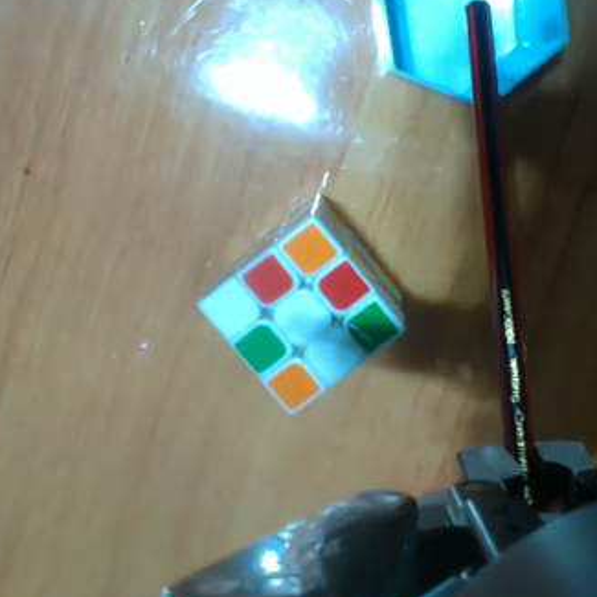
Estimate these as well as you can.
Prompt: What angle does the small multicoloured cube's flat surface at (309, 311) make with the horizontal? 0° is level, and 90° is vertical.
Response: 1°

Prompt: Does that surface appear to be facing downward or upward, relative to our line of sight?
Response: Down

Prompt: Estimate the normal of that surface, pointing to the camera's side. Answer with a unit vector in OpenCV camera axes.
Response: x=-0.08, y=0.24, z=-0.97

